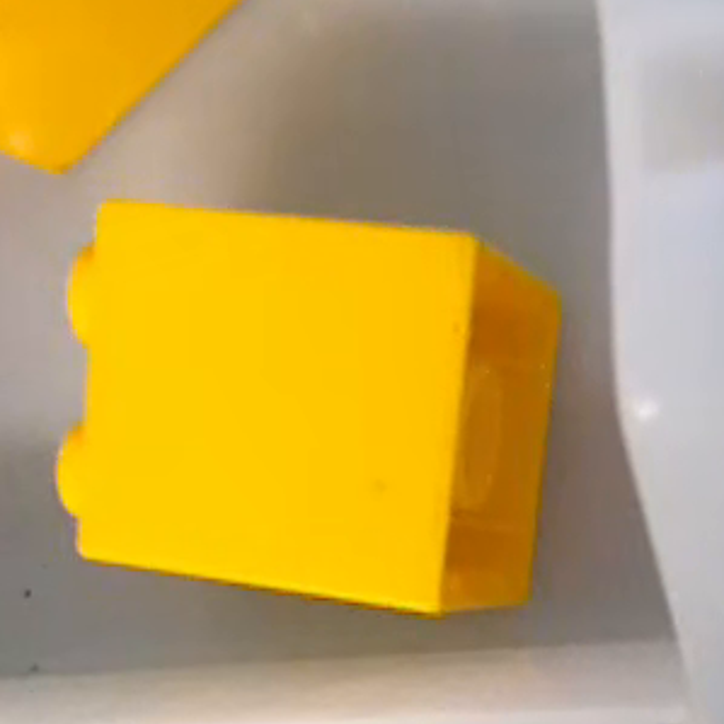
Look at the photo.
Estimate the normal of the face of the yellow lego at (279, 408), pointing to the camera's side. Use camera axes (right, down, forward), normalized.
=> (-0.36, -0.12, -0.92)
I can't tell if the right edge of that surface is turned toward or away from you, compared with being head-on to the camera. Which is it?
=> Toward.
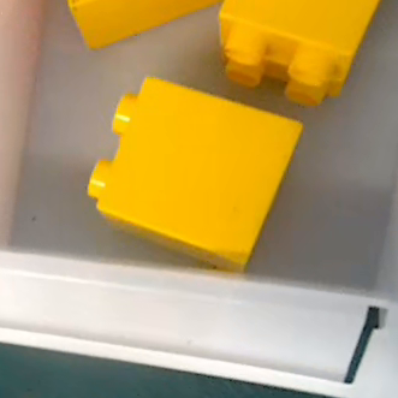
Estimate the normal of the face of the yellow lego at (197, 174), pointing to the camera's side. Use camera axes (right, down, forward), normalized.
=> (-0.04, -0.19, -0.98)
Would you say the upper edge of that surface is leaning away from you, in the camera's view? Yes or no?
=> Yes.
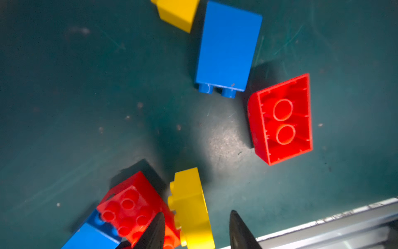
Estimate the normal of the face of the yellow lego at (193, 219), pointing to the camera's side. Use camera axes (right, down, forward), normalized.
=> (0.11, 0.24, -0.96)
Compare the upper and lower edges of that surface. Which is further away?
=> Lower.
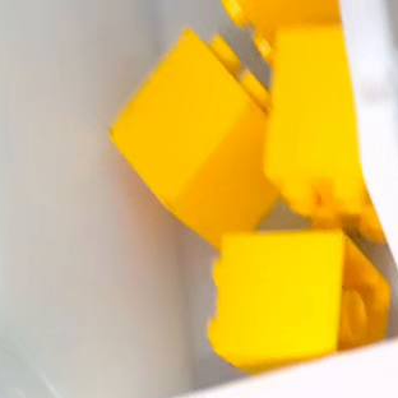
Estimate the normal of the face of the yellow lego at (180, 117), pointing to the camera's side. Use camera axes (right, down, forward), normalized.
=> (-0.54, -0.41, -0.74)
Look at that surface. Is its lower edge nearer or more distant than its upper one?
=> Nearer.
